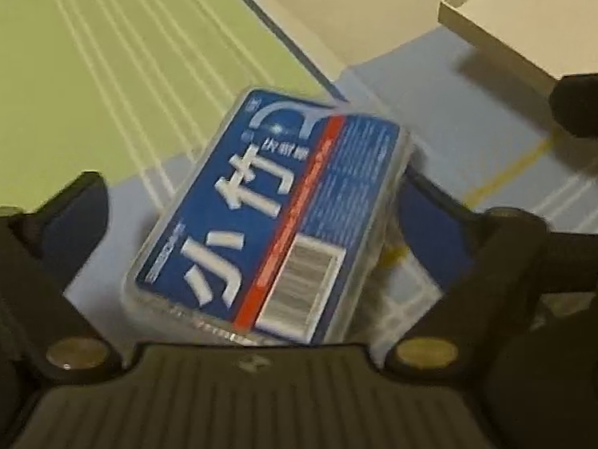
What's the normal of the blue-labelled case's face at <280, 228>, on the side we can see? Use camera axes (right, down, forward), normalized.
[0.01, -0.52, -0.86]
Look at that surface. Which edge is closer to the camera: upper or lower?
the lower edge
